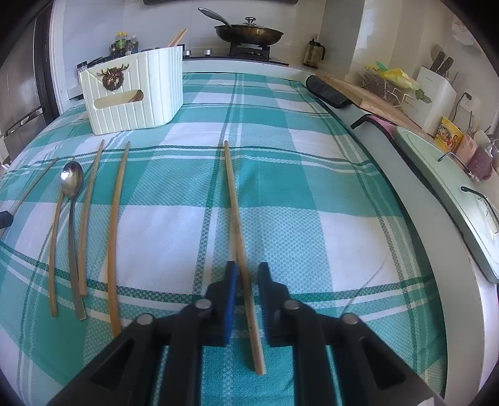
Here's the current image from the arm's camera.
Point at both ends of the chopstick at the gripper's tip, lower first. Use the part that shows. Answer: (261, 375) and (225, 140)
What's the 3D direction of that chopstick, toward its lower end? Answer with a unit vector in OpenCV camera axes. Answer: [0.15, 0.74, -0.66]
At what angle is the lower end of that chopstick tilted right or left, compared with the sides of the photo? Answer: Right by 9°
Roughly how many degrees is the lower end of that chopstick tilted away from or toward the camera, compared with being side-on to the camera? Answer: Toward the camera by 38°
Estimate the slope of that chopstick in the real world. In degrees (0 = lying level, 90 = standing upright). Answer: 1°
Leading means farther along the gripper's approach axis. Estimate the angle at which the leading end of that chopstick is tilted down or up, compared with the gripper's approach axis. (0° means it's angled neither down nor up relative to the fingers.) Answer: Up by 37°
